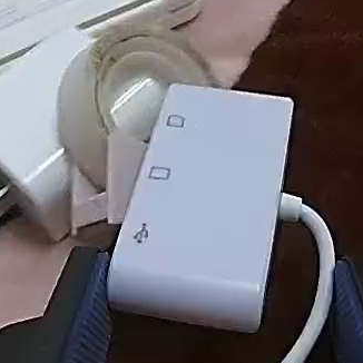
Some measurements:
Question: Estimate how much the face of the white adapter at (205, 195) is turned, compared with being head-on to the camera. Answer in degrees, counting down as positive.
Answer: -42

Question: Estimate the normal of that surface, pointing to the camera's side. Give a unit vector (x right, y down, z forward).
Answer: [0.10, -0.68, -0.73]

